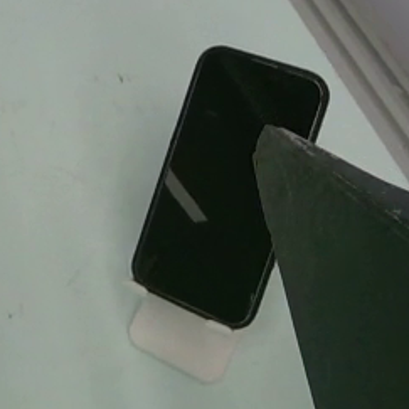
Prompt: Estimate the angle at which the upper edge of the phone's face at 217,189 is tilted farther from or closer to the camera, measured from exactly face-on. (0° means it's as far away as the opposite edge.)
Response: 6 degrees closer

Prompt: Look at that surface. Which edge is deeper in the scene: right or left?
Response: Left

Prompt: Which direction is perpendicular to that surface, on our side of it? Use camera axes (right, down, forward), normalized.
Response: [-0.17, 0.13, -0.98]

